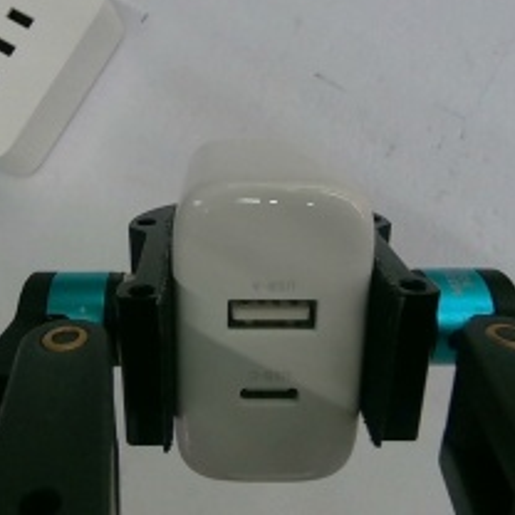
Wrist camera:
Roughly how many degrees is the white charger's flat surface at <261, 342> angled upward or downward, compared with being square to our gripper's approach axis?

up by 4°

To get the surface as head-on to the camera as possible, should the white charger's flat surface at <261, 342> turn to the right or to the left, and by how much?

turn it left by 7°

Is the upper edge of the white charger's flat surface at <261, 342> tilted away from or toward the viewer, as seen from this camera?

toward

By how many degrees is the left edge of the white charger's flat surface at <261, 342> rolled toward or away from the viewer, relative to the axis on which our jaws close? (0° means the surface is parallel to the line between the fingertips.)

0°

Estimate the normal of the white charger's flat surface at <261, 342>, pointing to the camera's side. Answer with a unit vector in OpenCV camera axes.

(0.10, 0.32, -0.94)

